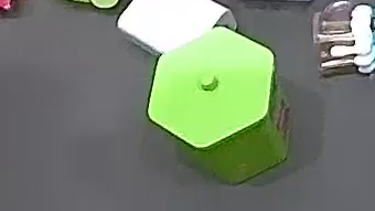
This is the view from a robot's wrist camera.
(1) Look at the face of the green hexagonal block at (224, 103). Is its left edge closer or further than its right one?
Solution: further
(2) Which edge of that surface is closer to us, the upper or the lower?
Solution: the lower edge
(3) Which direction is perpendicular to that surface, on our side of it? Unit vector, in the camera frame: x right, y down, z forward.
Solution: [-0.21, -0.33, -0.92]
